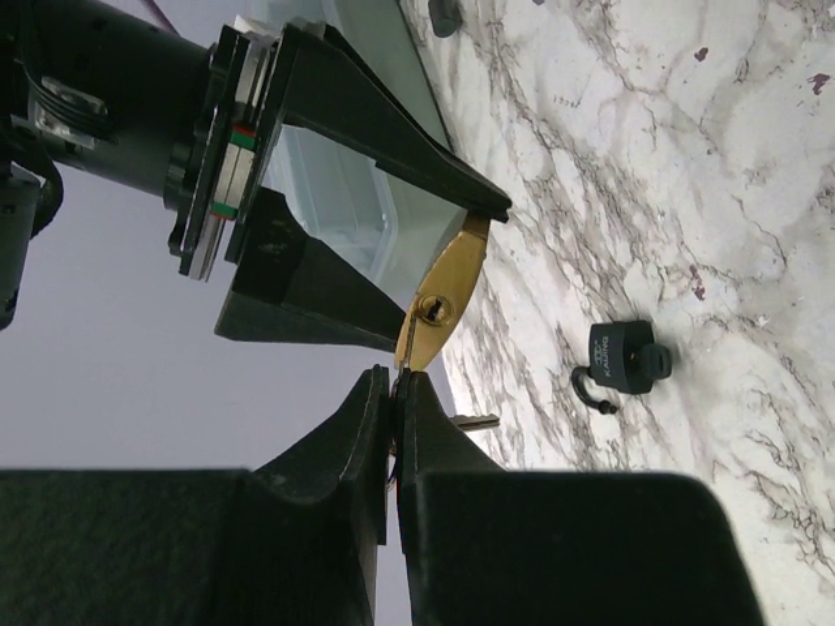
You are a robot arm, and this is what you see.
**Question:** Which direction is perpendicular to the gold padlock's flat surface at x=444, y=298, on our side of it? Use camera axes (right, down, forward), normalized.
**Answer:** x=-0.05, y=0.49, z=-0.87

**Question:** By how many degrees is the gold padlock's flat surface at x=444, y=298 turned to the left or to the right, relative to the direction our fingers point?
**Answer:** 3 deg left.

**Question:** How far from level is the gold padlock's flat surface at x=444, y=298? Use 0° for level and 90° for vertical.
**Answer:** 66 deg.

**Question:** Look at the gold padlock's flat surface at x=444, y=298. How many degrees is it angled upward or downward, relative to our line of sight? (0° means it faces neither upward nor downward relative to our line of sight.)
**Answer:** 28 deg down.

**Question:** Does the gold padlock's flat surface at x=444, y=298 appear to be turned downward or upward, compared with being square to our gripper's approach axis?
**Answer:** Up.

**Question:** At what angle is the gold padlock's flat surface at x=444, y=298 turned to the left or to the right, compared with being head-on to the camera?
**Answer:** 1 deg left.

